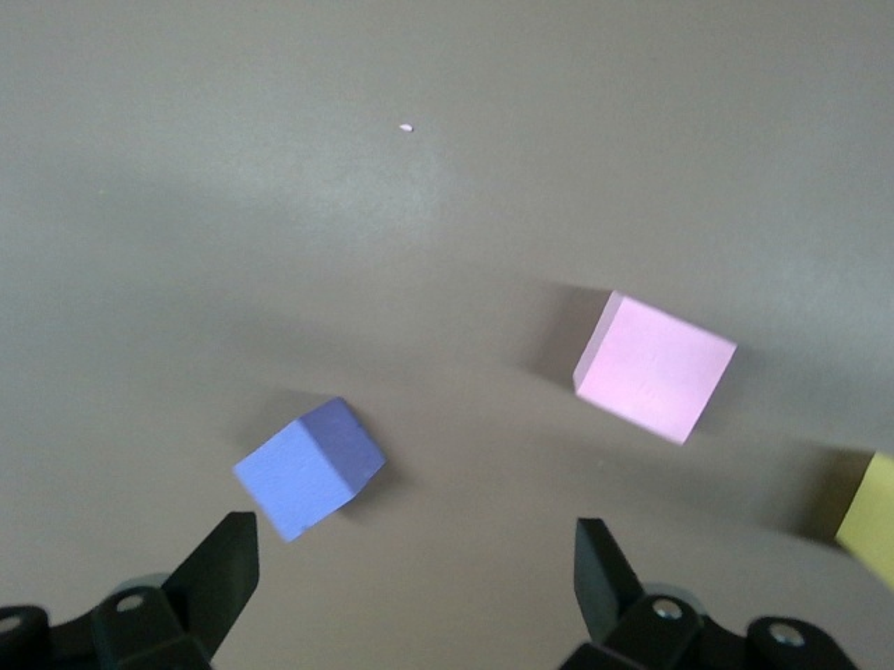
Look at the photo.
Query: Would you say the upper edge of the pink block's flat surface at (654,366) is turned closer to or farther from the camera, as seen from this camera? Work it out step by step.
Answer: Normal (right, down, forward): x=-0.18, y=0.13, z=-0.97
Result: closer to the camera
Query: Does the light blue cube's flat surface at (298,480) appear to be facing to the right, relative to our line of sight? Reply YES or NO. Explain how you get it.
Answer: Normal (right, down, forward): x=-0.20, y=0.13, z=-0.97
Result: NO
